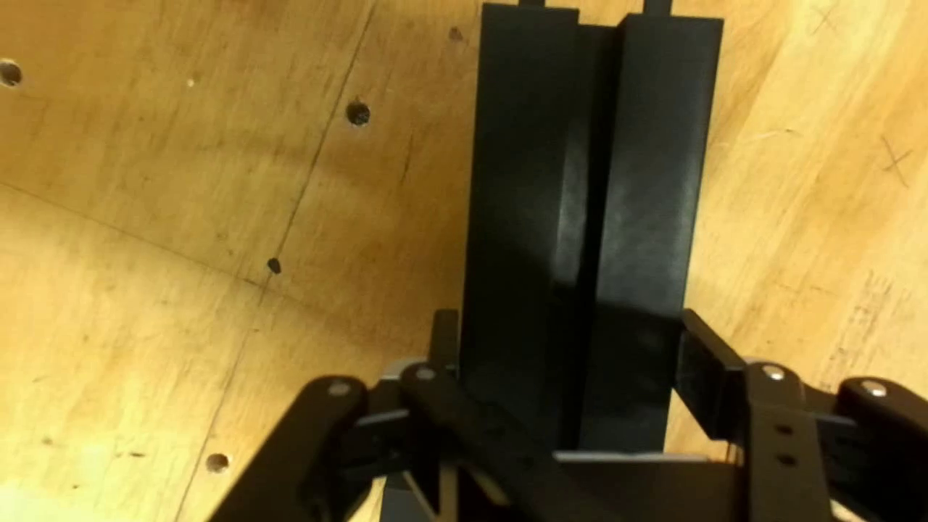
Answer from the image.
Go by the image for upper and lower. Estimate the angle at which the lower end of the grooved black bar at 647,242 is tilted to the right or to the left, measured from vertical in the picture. 6 degrees left
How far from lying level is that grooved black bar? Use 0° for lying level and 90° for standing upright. 0 degrees
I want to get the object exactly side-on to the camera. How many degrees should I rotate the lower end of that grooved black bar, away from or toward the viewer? Turn it 5 degrees toward the viewer
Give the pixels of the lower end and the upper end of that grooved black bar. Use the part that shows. 622,456 and 673,13
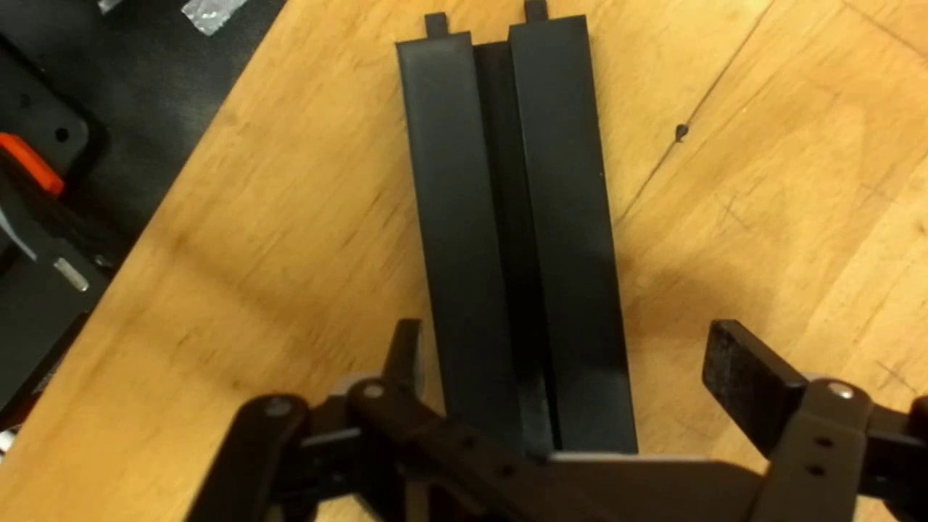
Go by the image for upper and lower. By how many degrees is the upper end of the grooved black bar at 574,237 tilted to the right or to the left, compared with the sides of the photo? 7 degrees left
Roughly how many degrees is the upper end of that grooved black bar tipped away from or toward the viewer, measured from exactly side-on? 1 degree toward
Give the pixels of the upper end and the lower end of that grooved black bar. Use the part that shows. 548,18 and 599,453
